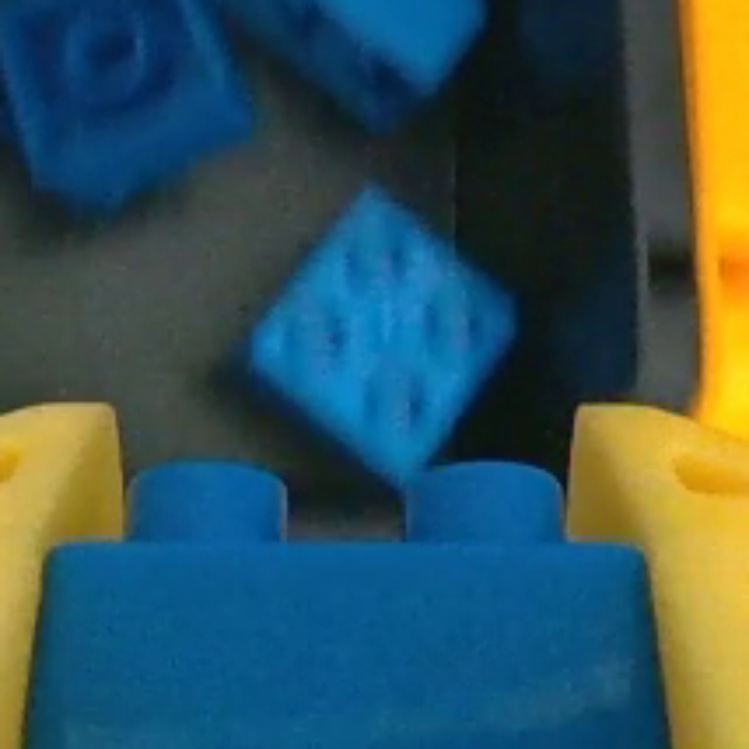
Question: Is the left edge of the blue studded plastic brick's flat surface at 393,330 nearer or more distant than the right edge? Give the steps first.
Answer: Normal (right, down, forward): x=0.20, y=-0.09, z=-0.98
Result: nearer

